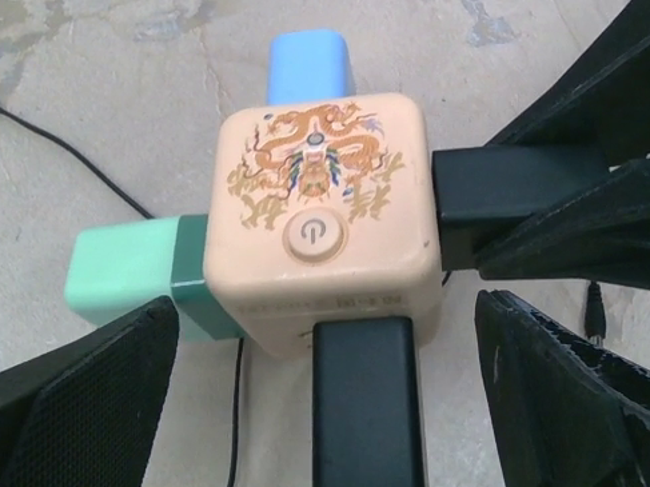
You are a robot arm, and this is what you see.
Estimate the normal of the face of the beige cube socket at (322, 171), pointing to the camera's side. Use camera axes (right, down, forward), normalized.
x=-0.16, y=-0.43, z=-0.89
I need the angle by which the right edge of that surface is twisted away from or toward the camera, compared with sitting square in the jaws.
toward the camera by 7°
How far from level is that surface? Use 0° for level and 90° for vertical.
20°
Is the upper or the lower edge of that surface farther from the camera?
the upper edge
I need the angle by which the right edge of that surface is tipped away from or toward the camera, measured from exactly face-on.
toward the camera by 11°
